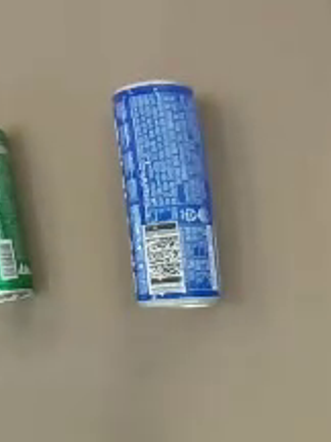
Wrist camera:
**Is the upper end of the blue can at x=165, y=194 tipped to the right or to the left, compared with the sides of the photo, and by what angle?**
6° to the left

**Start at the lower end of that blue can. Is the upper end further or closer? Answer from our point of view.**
further

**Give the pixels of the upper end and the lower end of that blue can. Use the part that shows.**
x=150, y=82 and x=175, y=307

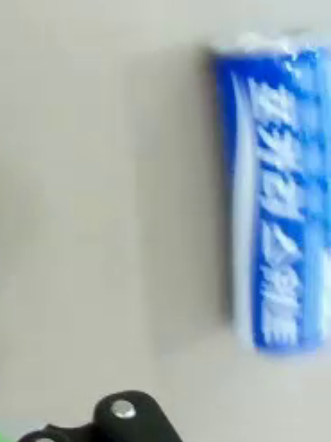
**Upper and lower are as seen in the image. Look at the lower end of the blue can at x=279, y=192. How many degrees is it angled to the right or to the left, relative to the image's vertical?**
2° to the right

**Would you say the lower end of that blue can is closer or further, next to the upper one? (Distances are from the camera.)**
further

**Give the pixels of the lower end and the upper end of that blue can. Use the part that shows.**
x=275, y=353 and x=263, y=33

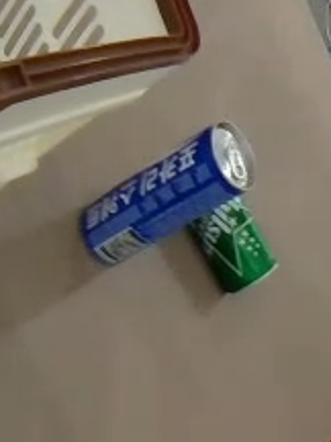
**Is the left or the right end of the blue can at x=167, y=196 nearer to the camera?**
the right end

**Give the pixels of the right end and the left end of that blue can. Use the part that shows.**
x=250, y=148 and x=86, y=248

